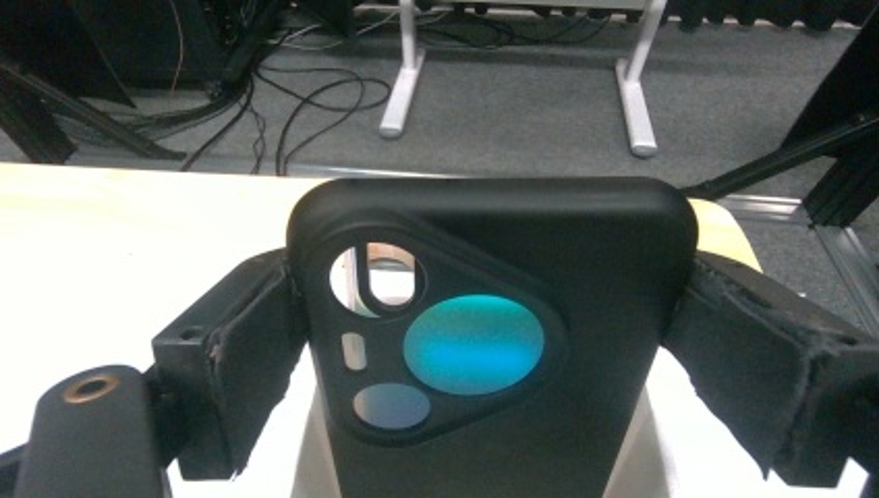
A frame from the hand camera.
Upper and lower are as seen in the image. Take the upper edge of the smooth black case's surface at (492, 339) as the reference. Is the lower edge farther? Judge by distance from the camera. yes
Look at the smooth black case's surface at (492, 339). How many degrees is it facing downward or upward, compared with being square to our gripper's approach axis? down by 7°
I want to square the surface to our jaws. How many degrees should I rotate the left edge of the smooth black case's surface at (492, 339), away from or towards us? turn it away from us by 1°
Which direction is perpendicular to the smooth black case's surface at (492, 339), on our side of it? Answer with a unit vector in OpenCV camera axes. [0.01, 0.43, -0.90]
